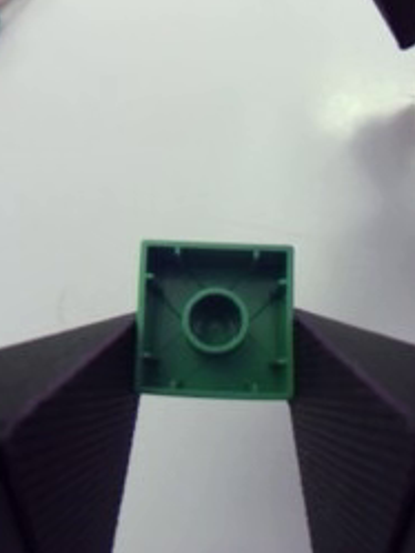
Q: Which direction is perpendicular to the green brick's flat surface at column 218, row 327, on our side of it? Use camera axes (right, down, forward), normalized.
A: (0.00, -0.22, -0.97)
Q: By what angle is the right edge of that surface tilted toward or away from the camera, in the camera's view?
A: 1° away from the camera
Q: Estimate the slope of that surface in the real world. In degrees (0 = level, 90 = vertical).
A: 19°
